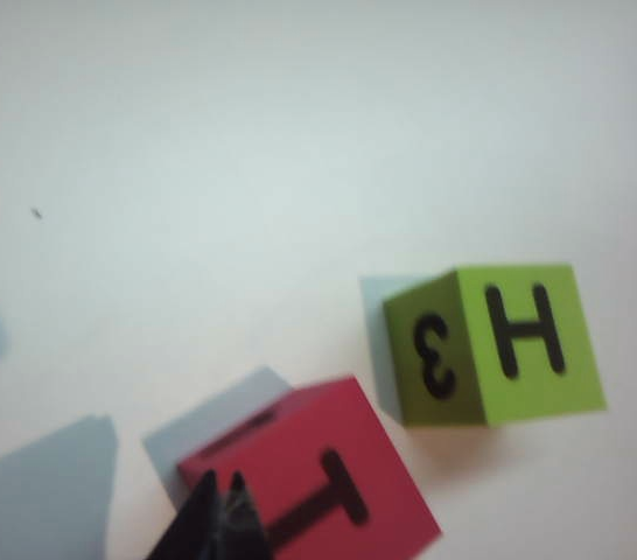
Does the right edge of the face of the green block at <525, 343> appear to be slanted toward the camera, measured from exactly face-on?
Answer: No
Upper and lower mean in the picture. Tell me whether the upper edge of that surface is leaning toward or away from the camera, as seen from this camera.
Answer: Away
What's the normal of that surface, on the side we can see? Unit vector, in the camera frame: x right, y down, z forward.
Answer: x=0.38, y=-0.27, z=-0.89
